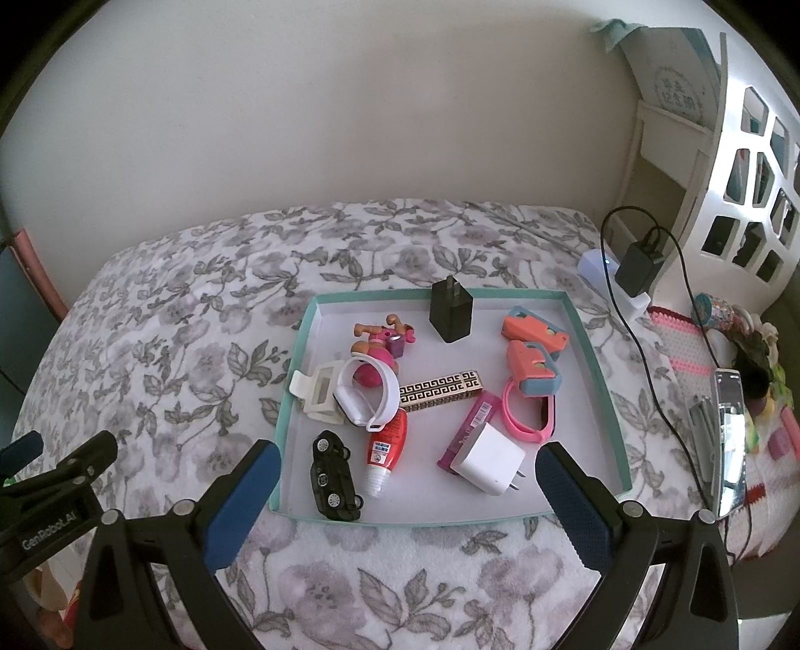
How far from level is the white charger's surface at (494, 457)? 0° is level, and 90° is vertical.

19°

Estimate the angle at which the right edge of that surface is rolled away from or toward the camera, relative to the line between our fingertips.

Away by 12°

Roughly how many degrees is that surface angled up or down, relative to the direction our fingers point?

Up by 40°

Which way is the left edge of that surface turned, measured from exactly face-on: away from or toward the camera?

Toward

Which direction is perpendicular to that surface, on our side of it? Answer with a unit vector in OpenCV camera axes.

x=0.20, y=-0.49, z=-0.85

